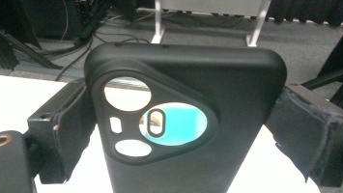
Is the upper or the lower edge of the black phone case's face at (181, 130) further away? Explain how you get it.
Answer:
Normal (right, down, forward): (0.06, 0.55, -0.83)
Result: the lower edge
